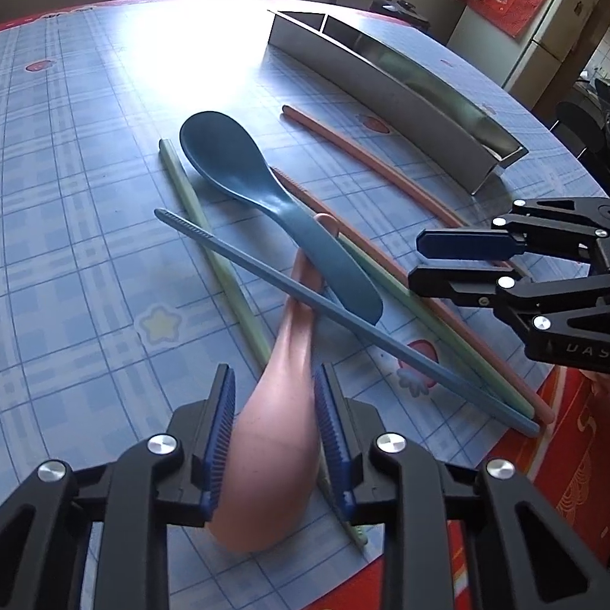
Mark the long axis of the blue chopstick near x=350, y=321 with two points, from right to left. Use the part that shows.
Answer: x=540, y=433 and x=155, y=209
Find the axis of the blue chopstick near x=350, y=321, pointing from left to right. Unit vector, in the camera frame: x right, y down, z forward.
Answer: (0.86, 0.50, 0.02)
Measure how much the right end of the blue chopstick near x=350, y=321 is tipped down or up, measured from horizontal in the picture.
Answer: Down by 30 deg
